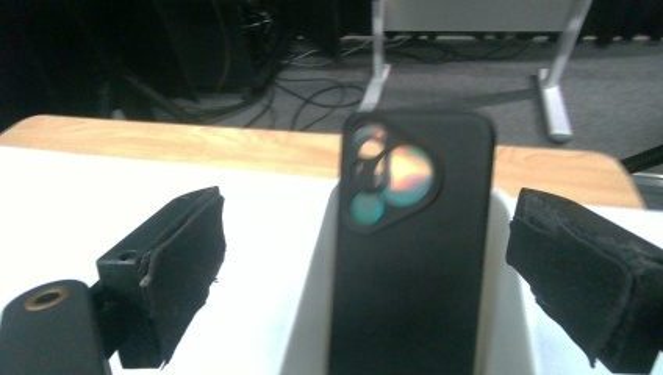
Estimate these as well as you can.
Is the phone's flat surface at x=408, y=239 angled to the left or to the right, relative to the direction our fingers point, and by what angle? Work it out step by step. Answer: Normal (right, down, forward): (-0.23, 0.05, -0.97)
Fingers: (-0.01, -0.31, 0.95)
Result: left by 14°
